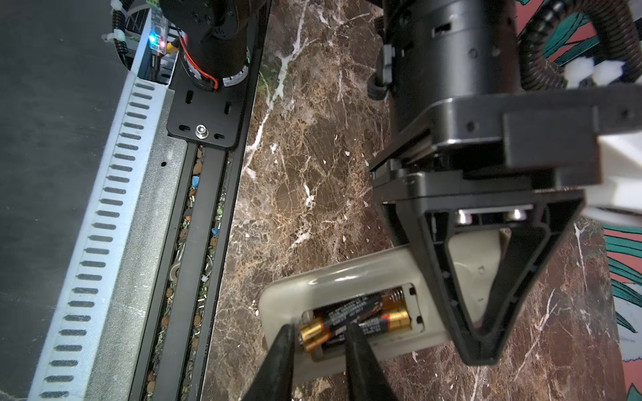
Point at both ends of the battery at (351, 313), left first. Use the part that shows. (298, 335) and (402, 290)
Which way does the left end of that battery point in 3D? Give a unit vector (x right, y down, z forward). [-0.94, 0.30, -0.18]
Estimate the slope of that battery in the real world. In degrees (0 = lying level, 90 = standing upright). 11°
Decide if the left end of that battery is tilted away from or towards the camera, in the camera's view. Towards
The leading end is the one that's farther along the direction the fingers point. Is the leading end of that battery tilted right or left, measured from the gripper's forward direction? Right
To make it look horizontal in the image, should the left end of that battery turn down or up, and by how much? Turn it 24° up
